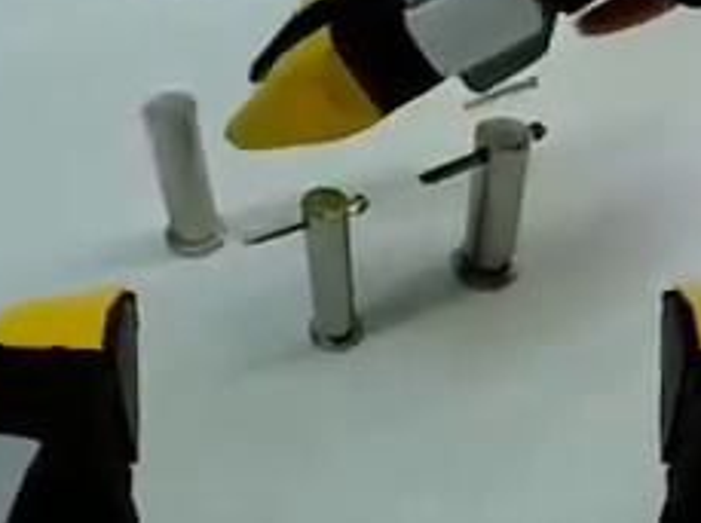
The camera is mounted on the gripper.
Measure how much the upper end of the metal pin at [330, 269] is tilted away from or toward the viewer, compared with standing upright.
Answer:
1° away
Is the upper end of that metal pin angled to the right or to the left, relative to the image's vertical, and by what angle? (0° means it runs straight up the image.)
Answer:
5° left
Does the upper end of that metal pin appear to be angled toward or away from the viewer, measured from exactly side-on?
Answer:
toward
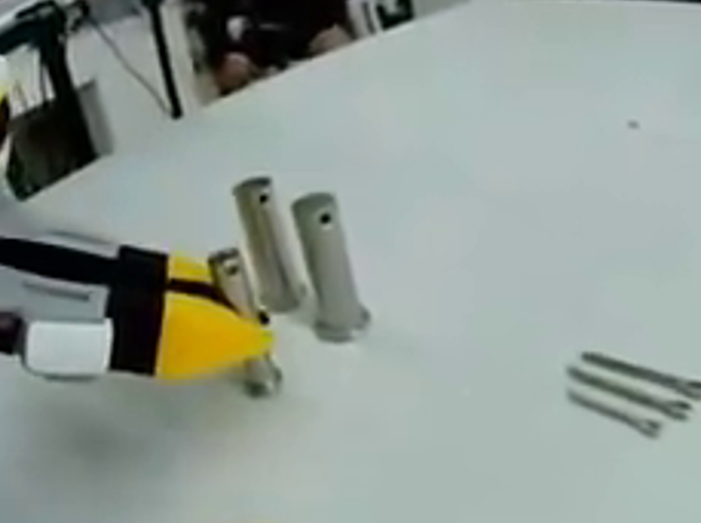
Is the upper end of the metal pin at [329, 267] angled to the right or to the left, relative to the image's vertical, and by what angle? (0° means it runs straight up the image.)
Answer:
14° left
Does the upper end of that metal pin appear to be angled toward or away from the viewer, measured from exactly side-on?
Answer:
toward
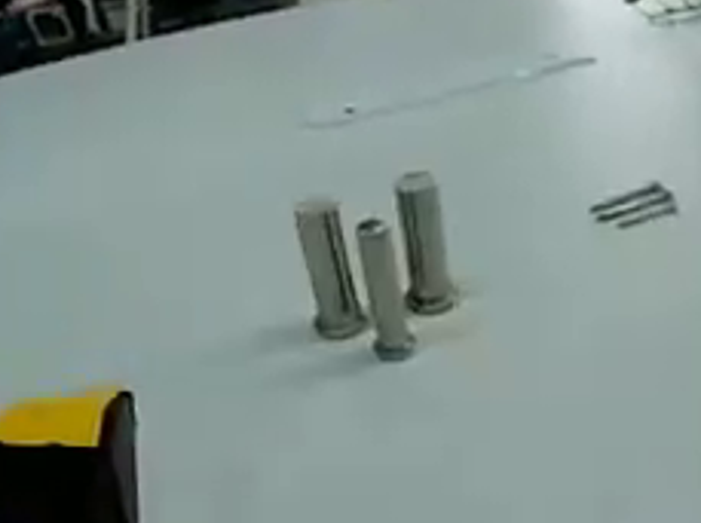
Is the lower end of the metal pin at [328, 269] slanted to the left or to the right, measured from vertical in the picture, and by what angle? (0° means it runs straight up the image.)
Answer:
12° right
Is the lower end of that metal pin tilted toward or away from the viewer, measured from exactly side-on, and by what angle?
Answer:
33° away
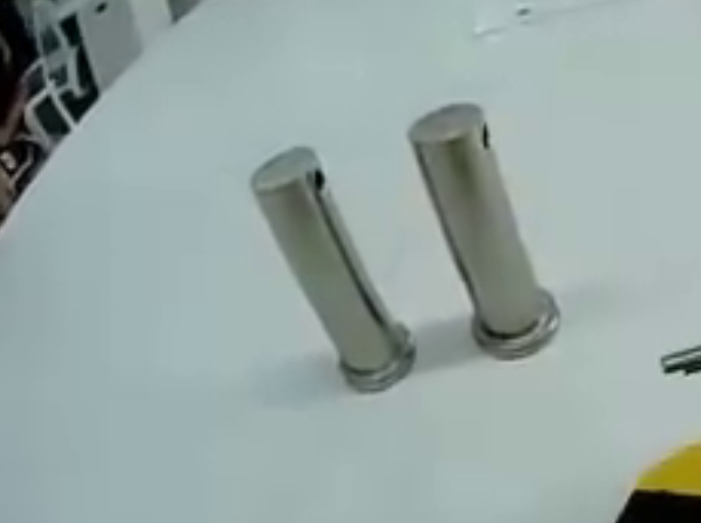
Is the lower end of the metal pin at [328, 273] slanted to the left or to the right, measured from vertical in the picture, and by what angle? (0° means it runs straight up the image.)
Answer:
28° right
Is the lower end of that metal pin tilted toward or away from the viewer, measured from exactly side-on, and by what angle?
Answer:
32° away
